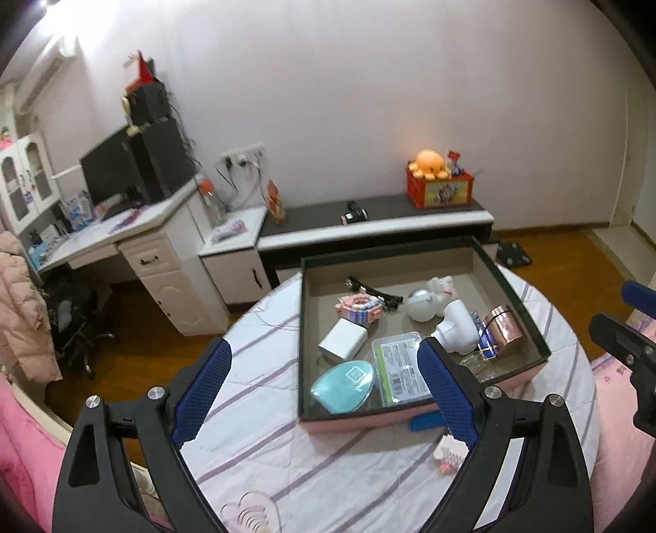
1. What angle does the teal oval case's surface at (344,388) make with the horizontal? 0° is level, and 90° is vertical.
4 degrees
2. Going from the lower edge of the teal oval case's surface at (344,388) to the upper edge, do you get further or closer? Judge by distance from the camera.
Further
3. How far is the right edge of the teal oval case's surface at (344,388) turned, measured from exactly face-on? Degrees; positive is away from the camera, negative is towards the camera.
-2
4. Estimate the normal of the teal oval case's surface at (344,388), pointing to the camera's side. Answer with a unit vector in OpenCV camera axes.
(-0.08, -0.80, -0.59)
